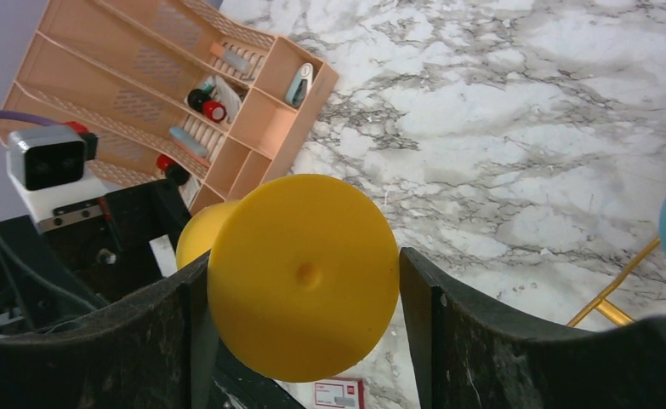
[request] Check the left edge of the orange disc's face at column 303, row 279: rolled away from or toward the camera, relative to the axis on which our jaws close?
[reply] Toward the camera.
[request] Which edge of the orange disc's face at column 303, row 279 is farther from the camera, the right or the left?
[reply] The right edge.
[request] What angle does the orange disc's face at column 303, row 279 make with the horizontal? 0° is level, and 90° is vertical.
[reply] 46 degrees.
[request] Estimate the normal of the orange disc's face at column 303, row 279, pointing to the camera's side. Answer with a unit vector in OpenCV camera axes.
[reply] x=0.26, y=-0.08, z=-0.96
